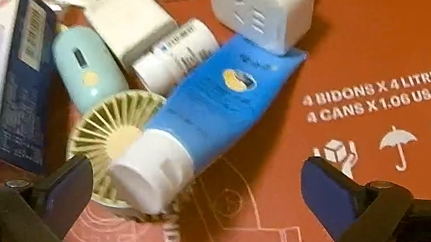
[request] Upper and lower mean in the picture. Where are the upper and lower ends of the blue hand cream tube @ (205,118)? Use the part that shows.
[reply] (284,34) and (124,201)
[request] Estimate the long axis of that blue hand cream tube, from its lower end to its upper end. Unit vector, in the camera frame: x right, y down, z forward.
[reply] [0.54, -0.59, 0.60]
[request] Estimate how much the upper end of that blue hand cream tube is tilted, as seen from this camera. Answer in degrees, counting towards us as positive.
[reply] -40
